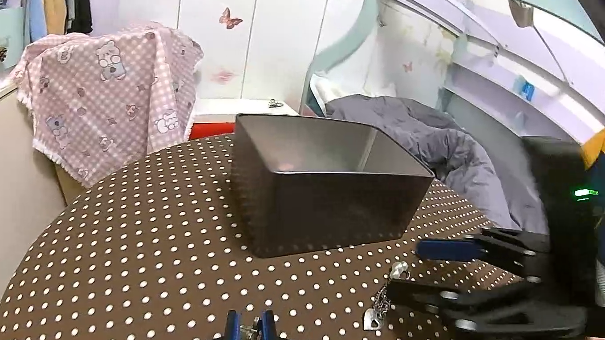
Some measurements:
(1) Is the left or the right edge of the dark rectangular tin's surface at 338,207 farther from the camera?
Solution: Right
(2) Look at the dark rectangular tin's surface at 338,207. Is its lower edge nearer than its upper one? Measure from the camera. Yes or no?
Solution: No
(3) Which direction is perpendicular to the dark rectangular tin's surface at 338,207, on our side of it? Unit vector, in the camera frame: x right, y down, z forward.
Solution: (0.38, 0.52, -0.76)
